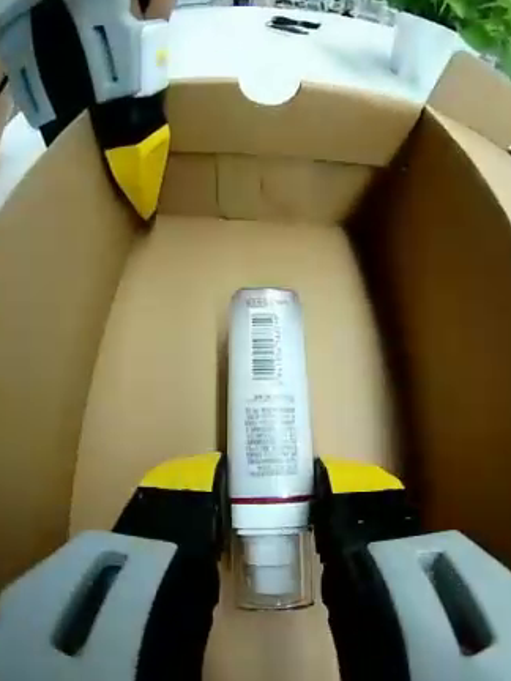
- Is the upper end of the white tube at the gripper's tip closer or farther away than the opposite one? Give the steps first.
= Ends: upper x=262, y=288; lower x=276, y=608
Axis, lower to upper (right, down, forward): (-0.03, -0.87, 0.49)
Result: Farther away.
